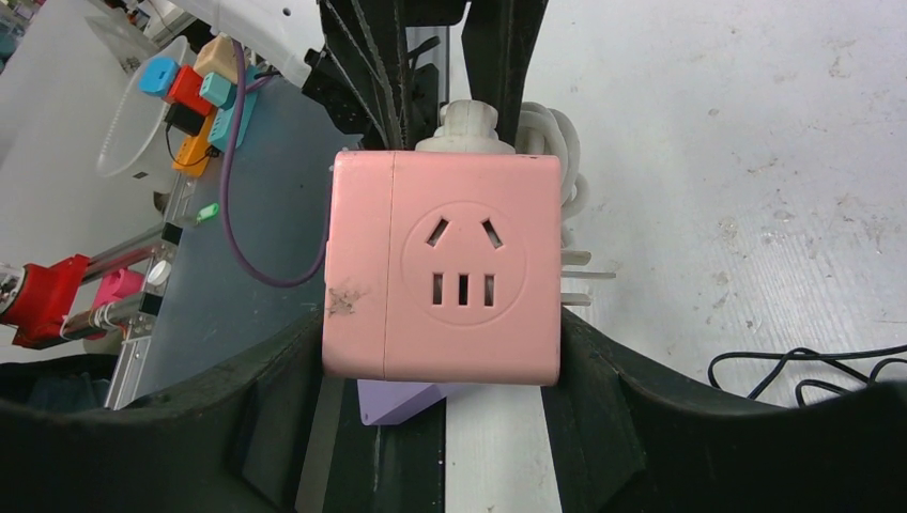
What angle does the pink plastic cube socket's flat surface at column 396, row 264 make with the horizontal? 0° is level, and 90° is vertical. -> 36°
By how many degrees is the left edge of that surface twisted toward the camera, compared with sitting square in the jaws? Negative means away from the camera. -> -1
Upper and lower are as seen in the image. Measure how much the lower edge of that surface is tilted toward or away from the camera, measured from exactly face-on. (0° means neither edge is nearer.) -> 7° toward the camera
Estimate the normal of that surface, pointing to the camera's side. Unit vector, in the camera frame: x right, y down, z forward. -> x=0.00, y=-0.14, z=-0.99
